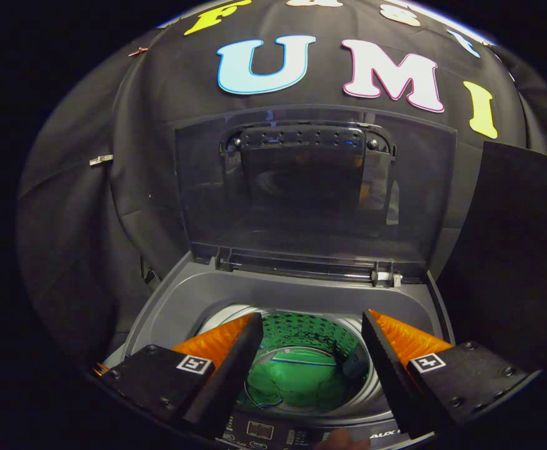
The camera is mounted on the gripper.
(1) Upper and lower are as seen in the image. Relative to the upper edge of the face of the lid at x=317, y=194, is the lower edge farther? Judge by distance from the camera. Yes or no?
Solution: Yes
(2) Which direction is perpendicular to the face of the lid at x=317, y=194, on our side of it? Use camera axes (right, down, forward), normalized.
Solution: (-0.26, 0.39, -0.89)
